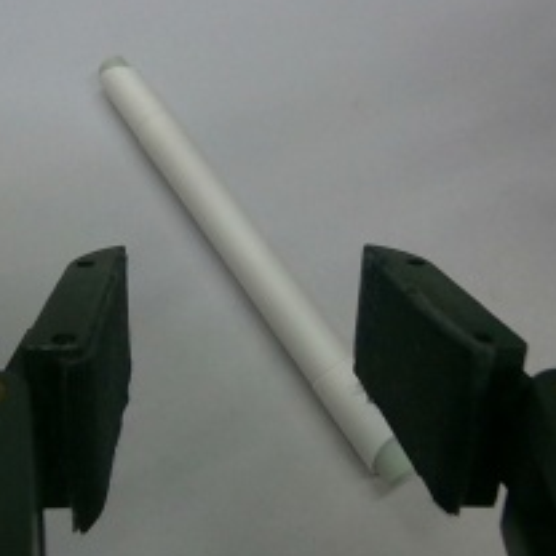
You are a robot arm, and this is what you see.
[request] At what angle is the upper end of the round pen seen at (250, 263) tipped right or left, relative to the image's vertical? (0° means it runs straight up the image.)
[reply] Left by 36 deg.
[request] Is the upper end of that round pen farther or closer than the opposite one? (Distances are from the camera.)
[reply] Farther.
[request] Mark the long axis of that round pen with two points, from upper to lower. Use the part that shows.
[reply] (105, 61) and (403, 478)
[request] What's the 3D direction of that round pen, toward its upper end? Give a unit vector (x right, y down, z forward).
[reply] [-0.56, -0.78, 0.28]
